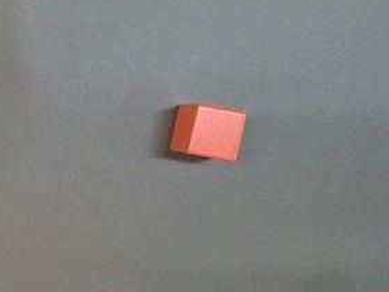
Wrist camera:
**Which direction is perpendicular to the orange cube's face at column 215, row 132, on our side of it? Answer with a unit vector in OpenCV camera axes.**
[0.40, 0.02, -0.92]

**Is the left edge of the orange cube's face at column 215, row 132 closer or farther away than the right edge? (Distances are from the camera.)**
Closer

